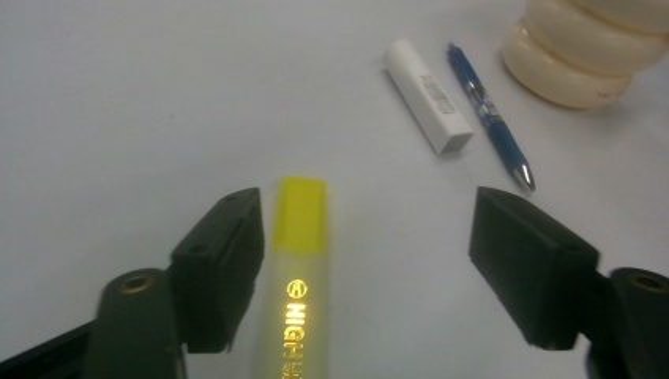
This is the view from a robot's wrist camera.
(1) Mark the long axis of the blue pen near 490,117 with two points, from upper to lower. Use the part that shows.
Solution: 449,45 and 531,191
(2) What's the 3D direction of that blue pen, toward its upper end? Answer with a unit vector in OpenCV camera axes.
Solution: (-0.14, -0.82, 0.56)
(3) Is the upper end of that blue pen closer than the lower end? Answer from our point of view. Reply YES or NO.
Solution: NO
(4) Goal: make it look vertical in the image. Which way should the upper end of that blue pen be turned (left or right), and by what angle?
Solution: Turn it right by 29°.
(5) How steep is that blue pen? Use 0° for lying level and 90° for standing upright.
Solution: 1°.
